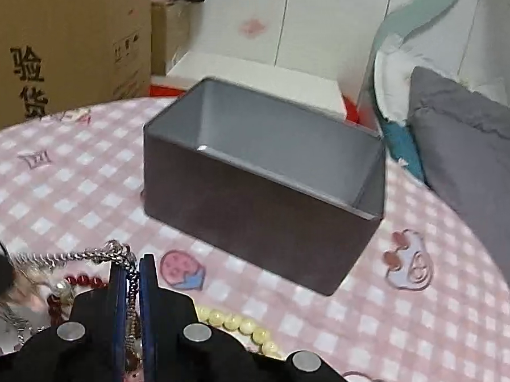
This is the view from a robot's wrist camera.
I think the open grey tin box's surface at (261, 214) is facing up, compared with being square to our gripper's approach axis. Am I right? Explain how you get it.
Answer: Normal (right, down, forward): (-0.32, 0.57, -0.75)
Fingers: (-0.34, -0.29, 0.89)
Result: no
